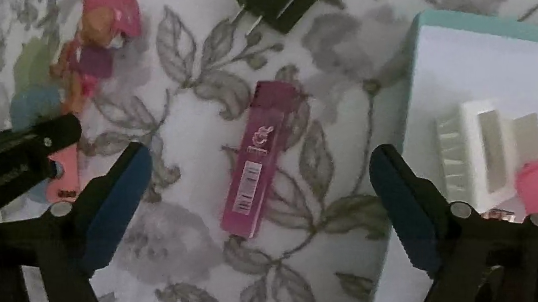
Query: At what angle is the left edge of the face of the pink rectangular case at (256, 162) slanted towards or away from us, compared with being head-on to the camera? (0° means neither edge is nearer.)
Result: 7 degrees away
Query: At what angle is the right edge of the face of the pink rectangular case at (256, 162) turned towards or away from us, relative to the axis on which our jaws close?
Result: 7 degrees towards
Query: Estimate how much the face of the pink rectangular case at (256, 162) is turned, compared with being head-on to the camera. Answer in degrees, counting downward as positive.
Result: 2
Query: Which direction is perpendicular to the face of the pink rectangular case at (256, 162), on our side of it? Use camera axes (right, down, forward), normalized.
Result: [-0.09, 0.01, -1.00]
